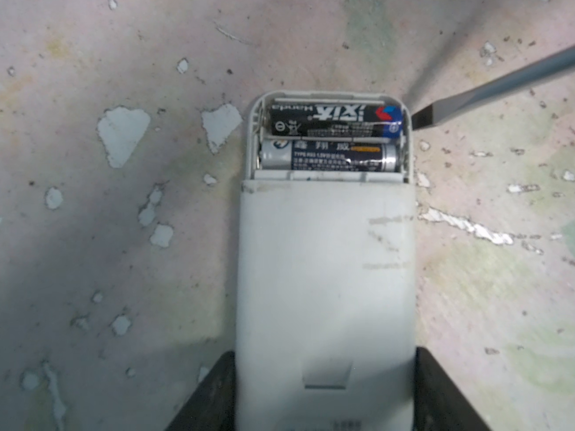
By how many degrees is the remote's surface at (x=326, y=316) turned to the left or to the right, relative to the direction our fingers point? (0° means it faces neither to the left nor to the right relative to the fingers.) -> right by 1°
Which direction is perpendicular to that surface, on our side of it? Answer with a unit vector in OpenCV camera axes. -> [-0.10, -0.01, -1.00]
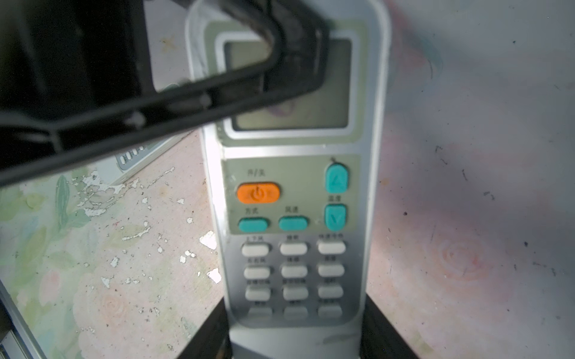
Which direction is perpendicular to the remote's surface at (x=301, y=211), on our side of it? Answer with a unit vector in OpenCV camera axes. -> [-0.03, 0.22, -0.97]
